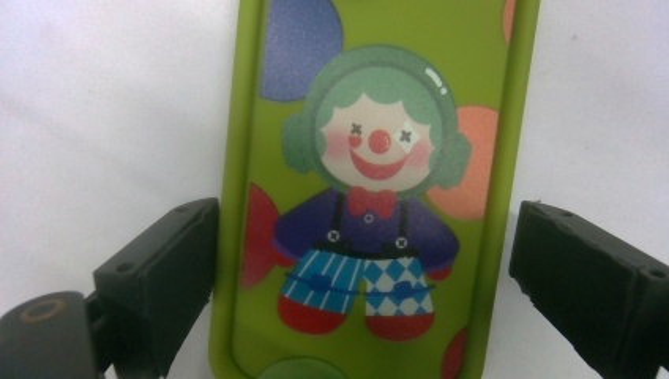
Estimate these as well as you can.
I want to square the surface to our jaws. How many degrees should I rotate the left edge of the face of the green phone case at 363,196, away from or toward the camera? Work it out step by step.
Normal (right, down, forward): (0.06, 0.06, -1.00)
Line between the fingertips: (1.00, 0.01, 0.01)
Result: turn it away from the camera by 3 degrees
